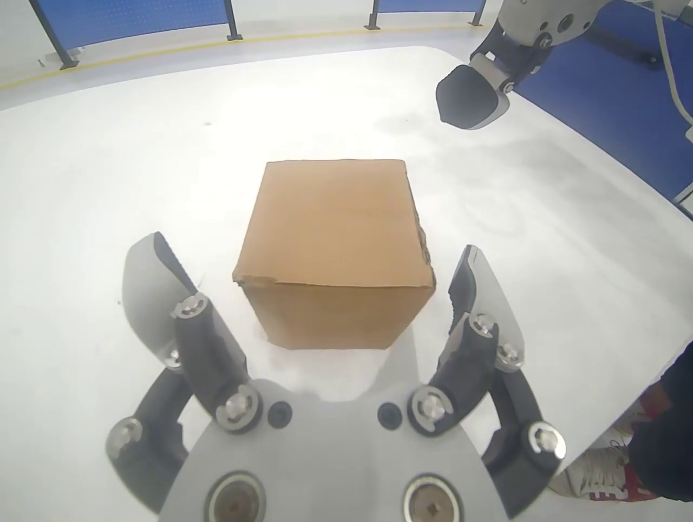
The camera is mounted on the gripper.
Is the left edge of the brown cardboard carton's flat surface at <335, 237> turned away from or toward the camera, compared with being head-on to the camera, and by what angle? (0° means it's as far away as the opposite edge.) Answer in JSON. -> {"direction": "none", "degrees": 0}
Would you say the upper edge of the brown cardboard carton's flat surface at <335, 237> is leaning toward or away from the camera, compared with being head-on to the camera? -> Away
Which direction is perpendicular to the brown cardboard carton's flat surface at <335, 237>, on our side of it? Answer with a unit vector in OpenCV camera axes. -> x=0.04, y=-0.51, z=-0.86
